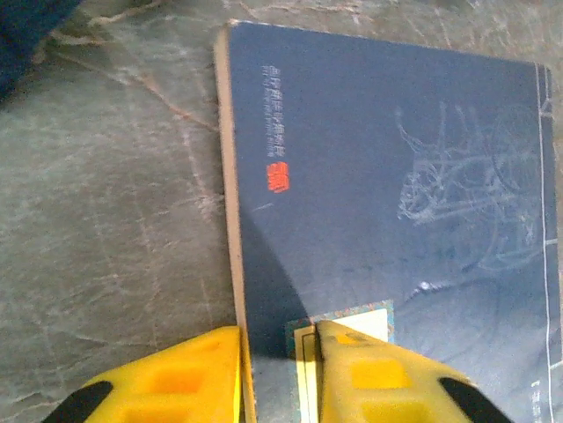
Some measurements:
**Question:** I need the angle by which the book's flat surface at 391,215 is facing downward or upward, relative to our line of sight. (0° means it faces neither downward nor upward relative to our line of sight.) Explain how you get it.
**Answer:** Normal (right, down, forward): [0.41, 0.02, -0.91]
Result: downward by 2 degrees

